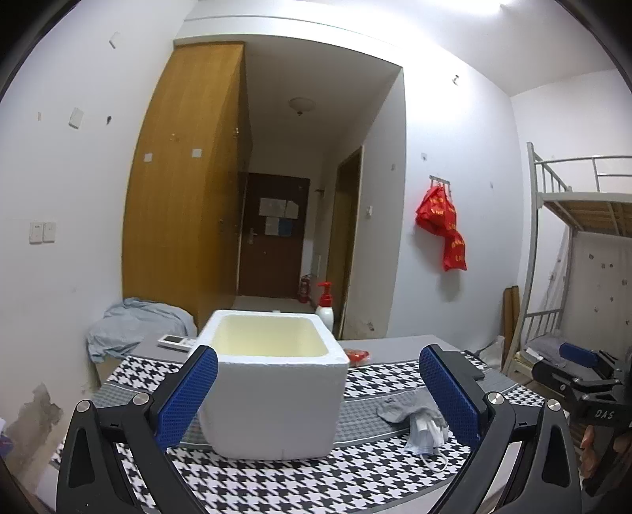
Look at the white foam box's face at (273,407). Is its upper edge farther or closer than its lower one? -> closer
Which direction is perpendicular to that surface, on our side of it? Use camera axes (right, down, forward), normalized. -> x=0.21, y=0.08, z=-0.97
